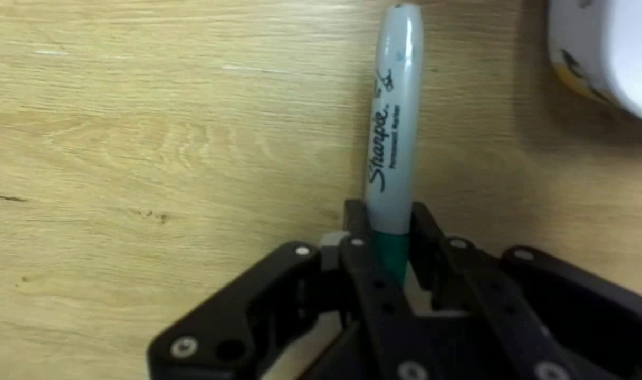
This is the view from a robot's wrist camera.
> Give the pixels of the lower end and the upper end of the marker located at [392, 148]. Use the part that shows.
[386, 280] and [398, 4]
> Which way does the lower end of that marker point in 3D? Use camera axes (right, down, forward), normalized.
[-0.02, 0.99, 0.11]
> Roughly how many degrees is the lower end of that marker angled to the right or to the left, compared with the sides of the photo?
3° to the left.
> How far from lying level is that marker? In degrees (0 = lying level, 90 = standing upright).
13°.
